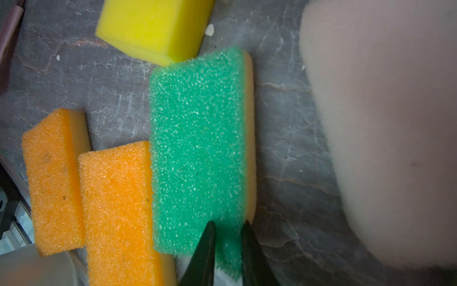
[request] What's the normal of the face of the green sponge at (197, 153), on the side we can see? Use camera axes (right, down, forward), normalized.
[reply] x=-0.30, y=-0.01, z=-0.95
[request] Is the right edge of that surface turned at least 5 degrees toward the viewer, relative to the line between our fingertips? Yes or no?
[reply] Yes.
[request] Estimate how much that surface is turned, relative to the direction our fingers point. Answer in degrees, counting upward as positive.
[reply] 29
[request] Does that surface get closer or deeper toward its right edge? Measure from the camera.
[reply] Closer.
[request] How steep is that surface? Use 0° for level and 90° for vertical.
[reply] 1 degree.
